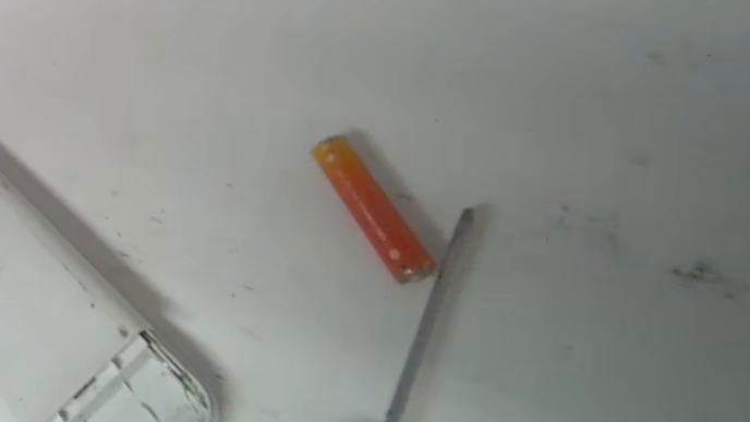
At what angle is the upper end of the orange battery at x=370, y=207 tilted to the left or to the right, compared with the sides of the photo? left by 34 deg
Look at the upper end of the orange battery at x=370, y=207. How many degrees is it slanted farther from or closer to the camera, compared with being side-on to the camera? farther by 17 deg
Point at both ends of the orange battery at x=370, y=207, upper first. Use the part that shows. x=325, y=139 and x=418, y=279
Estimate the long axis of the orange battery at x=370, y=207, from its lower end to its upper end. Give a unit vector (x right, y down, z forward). x=-0.47, y=-0.84, z=0.29
